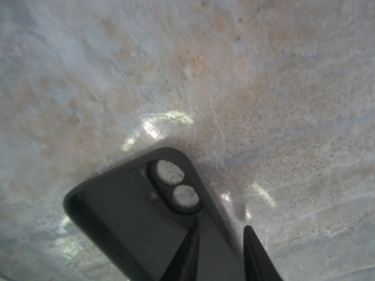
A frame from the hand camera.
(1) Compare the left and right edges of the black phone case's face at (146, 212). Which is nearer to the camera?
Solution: right
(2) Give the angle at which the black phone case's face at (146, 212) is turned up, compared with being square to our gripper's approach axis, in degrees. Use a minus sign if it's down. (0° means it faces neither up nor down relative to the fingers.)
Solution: 6
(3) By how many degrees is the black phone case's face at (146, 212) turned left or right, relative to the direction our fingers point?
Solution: right by 2 degrees
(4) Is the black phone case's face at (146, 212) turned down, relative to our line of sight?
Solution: yes
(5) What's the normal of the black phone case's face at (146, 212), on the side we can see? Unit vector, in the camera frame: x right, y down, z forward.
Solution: [-0.15, 0.34, -0.93]
